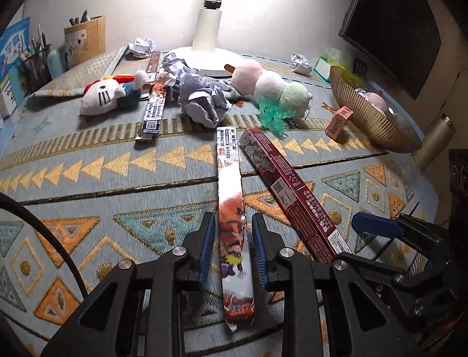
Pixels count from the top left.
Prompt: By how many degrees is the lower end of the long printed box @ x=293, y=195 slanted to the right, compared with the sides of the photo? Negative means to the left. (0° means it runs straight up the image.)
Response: 34

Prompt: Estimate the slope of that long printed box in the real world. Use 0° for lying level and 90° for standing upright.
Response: 1 degree.

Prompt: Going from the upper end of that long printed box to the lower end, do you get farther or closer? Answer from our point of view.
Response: Closer.

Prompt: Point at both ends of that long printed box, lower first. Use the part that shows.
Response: x=336, y=262 and x=246, y=130

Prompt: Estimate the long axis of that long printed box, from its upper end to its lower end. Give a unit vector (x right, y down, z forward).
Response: [0.47, 0.79, -0.40]

